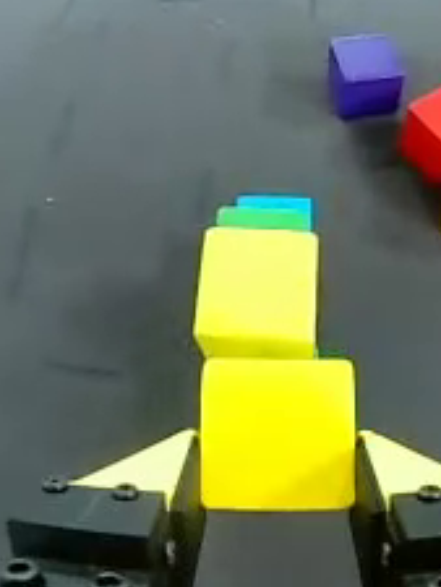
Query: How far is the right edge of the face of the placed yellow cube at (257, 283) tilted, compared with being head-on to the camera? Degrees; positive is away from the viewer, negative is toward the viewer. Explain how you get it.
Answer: Normal (right, down, forward): [-0.10, -0.38, -0.92]
Result: -3
